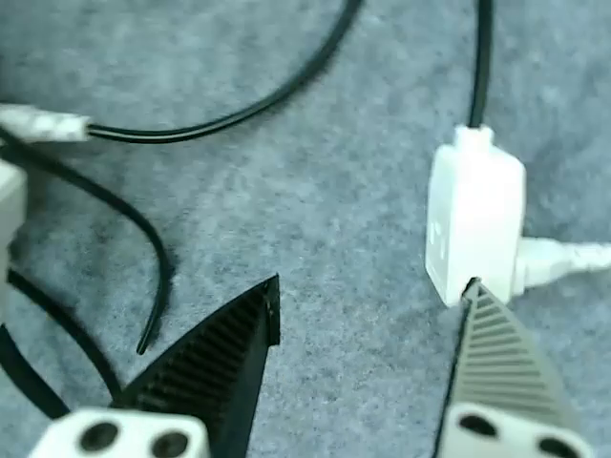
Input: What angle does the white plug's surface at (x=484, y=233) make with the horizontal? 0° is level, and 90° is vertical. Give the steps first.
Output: Normal (right, down, forward): [-0.12, 0.38, -0.92]
Up: [-0.03, 0.42, -0.91]
Result: 6°.
